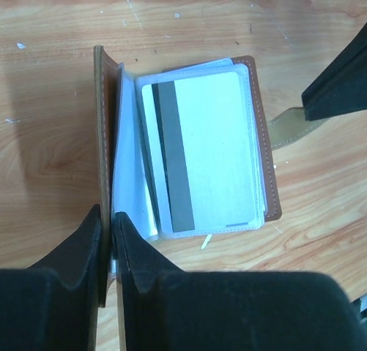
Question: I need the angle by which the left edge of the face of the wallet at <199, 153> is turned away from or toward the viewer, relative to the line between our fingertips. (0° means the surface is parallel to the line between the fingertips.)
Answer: 2 degrees away from the viewer.

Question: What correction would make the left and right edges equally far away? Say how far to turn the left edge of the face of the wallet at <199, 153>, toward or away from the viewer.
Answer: Turn it 12 degrees away from the viewer.

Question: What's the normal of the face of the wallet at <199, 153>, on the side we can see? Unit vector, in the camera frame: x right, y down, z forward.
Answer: [0.17, 0.05, -0.98]

